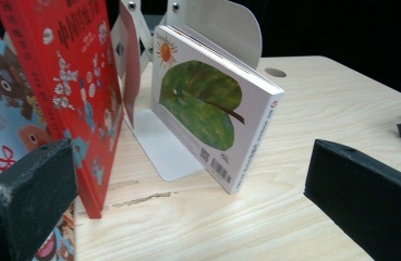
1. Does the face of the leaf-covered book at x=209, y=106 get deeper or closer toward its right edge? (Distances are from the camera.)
Closer
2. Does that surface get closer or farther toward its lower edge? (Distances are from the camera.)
Farther
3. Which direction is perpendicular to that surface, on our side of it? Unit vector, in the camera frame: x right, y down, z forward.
(-0.76, 0.30, -0.58)
